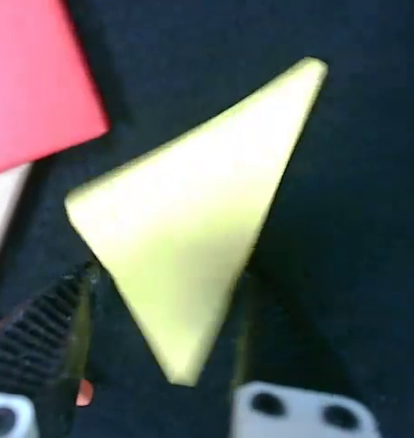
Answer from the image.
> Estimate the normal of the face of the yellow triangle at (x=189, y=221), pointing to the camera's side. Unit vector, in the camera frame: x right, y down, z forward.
x=0.13, y=0.42, z=-0.90
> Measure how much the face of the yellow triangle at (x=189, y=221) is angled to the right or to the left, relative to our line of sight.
6 degrees right.
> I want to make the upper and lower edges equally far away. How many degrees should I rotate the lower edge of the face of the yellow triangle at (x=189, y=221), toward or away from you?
Turn it 25 degrees toward me.
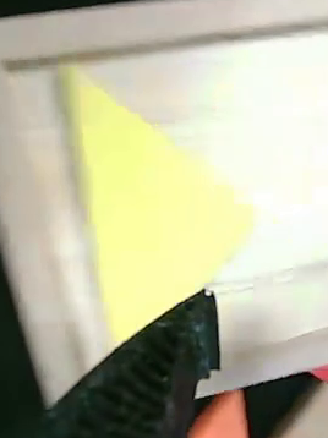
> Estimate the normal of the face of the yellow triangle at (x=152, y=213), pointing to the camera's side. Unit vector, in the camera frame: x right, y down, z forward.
x=0.11, y=0.26, z=-0.96
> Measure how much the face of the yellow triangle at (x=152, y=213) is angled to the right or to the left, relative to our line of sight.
6 degrees right.
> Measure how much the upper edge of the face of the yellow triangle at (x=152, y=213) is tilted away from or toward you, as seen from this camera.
15 degrees toward.
